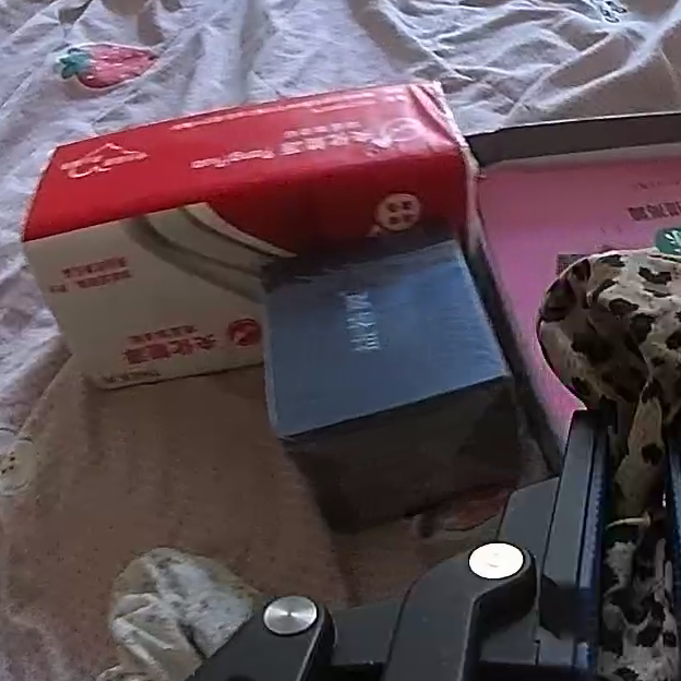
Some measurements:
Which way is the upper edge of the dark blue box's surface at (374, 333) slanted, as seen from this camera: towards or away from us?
Away

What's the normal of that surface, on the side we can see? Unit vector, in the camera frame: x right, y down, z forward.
(-0.22, -0.61, -0.76)

